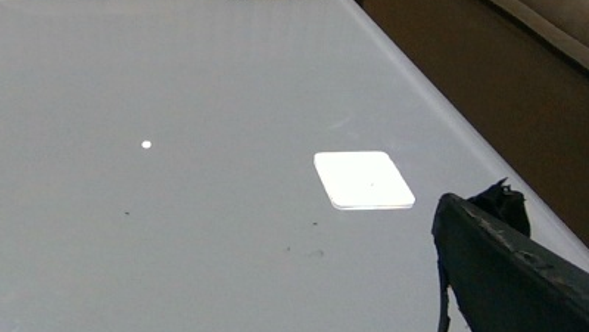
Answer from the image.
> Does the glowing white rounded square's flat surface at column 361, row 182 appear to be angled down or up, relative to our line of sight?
up
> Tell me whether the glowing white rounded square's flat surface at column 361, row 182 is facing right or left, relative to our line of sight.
right
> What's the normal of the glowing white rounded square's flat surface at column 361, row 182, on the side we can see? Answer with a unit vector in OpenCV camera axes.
[0.14, -0.80, -0.58]
